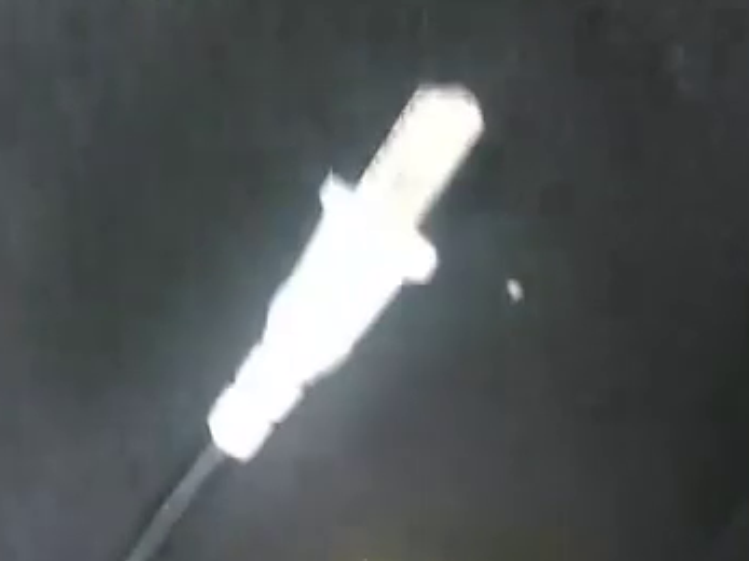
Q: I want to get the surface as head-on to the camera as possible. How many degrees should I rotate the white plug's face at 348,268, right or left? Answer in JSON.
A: {"turn": "left", "degrees": 12}
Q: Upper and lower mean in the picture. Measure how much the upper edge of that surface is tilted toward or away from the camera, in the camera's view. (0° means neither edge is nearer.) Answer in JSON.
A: {"direction": "toward", "degrees": 4}
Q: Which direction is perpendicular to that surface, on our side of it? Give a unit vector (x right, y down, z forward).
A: x=0.23, y=0.08, z=-0.97
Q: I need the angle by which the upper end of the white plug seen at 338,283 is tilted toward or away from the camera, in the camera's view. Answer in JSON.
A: {"direction": "away", "degrees": 2}
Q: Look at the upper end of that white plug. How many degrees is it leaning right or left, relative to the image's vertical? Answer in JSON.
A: {"direction": "right", "degrees": 34}
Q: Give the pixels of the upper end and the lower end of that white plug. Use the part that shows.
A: 467,91 and 225,453
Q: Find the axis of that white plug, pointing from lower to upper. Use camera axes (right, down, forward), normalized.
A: x=0.55, y=-0.84, z=0.06
